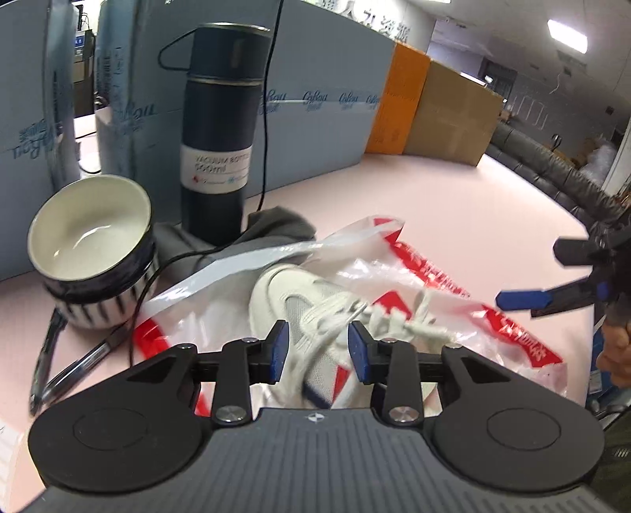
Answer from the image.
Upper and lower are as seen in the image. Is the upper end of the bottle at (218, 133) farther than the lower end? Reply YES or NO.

NO

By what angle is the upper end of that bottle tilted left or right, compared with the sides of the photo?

7° right

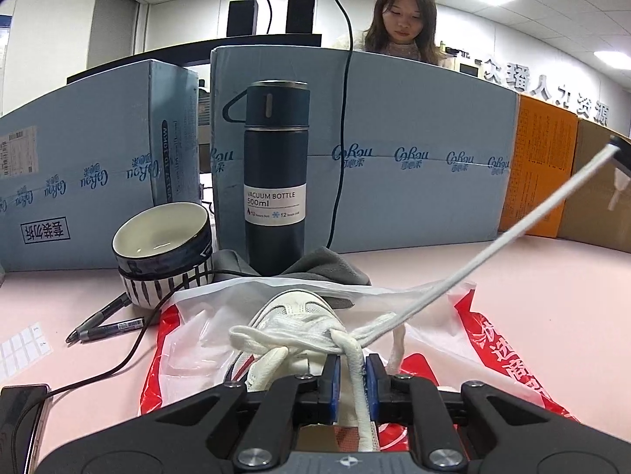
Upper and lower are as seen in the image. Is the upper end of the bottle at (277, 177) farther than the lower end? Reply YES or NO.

NO

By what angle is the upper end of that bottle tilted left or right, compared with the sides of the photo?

1° right

